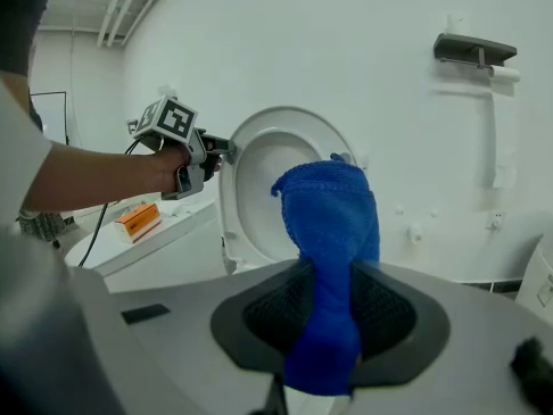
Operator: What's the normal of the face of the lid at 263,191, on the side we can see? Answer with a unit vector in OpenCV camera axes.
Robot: [-0.52, 0.31, -0.80]
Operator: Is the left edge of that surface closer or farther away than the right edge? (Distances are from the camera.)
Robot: Farther away
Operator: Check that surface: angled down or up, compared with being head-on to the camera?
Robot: Down
